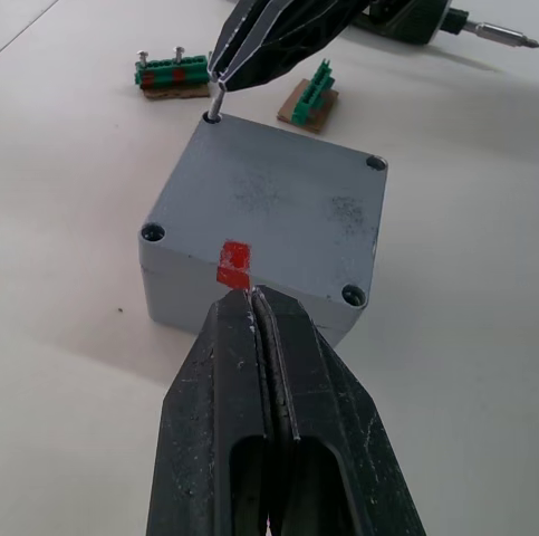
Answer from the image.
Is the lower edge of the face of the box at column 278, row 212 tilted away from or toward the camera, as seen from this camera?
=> Toward the camera.
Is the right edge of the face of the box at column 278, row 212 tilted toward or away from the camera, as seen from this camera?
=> Away from the camera.
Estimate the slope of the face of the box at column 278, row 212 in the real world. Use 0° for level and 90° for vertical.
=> 3°.
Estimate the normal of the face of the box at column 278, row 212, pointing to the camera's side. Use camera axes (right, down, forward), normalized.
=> [0.19, -0.54, -0.82]
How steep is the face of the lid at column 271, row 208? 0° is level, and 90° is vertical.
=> 3°.
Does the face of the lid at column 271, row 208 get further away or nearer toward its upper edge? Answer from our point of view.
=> Further away.
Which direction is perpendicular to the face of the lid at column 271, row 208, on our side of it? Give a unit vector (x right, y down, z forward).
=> [0.19, -0.54, -0.82]
